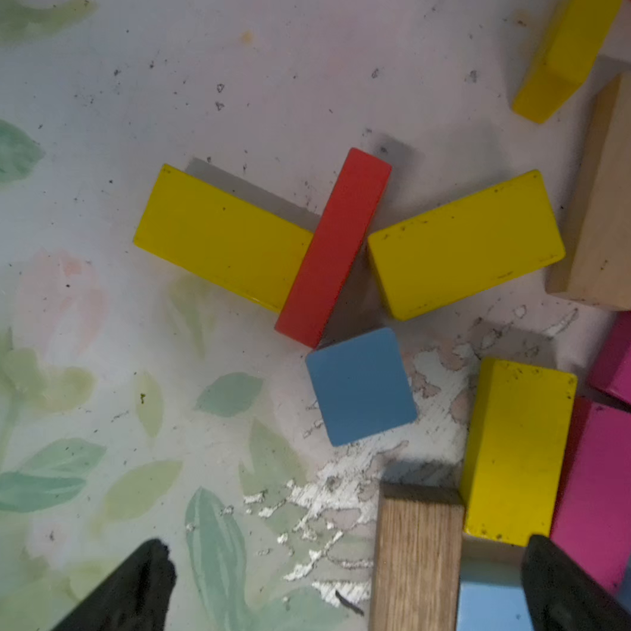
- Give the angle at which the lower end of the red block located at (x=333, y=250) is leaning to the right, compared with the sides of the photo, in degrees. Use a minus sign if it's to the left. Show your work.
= Ends: lower (x=294, y=339); upper (x=373, y=156)
Result: -23
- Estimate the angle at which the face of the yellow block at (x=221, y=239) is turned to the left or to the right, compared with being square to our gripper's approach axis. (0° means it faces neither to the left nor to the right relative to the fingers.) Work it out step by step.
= Normal (right, down, forward): (-0.10, 0.07, -0.99)
Fingers: (0.06, -0.45, 0.89)
Result: To the left by 2 deg.
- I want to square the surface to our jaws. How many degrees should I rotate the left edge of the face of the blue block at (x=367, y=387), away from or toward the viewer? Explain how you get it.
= Normal (right, down, forward): (-0.12, 0.06, -0.99)
Line between the fingertips: (1.00, 0.00, -0.07)
Result: Turn it toward the viewer by 3 deg.
